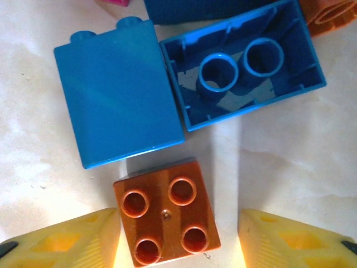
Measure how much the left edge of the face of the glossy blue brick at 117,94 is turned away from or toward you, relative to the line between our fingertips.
Away by 4 deg.
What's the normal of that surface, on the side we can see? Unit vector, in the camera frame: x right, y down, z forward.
(-0.06, -0.04, -1.00)
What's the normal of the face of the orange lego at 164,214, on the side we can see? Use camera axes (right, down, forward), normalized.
(-0.07, -0.07, -1.00)
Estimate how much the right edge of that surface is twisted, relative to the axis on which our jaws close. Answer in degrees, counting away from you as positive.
-4
